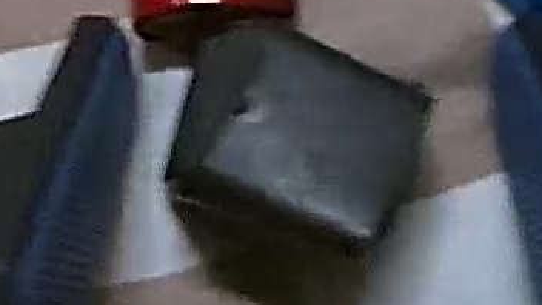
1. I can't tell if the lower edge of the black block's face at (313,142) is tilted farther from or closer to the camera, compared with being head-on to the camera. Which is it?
Closer to the camera
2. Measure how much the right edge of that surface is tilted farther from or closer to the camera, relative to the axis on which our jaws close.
2° farther from the camera
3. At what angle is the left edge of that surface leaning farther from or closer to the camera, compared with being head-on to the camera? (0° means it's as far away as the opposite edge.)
3° closer to the camera
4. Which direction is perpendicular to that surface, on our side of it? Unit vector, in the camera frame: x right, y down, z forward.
x=0.01, y=-0.25, z=-0.97
